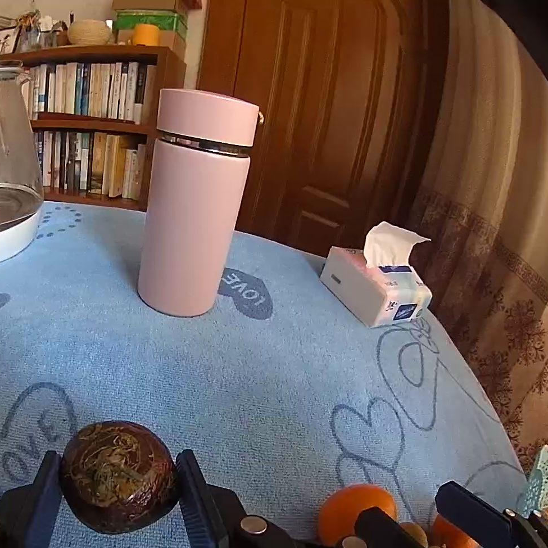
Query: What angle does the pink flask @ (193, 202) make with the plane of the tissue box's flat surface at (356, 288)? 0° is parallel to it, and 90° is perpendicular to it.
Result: 3°.
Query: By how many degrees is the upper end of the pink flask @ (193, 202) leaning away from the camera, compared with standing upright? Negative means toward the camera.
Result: 0
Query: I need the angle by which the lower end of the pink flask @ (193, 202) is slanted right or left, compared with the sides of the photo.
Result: 8° left.
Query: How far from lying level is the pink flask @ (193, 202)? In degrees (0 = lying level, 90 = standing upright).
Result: 86°.
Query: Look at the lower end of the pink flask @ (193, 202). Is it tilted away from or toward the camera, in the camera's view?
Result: Away.
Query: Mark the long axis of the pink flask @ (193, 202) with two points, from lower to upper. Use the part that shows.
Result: (175, 315) and (206, 91)
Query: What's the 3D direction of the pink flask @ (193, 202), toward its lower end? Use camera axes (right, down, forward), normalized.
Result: x=-0.30, y=0.86, z=0.41
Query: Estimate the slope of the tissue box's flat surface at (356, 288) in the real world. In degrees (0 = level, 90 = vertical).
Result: 90°.
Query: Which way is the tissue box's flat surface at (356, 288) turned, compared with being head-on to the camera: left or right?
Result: Left.
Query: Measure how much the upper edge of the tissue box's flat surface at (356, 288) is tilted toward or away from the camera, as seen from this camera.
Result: 0°.
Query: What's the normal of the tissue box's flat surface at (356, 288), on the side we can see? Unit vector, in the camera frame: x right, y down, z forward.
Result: x=-0.75, y=0.00, z=-0.66
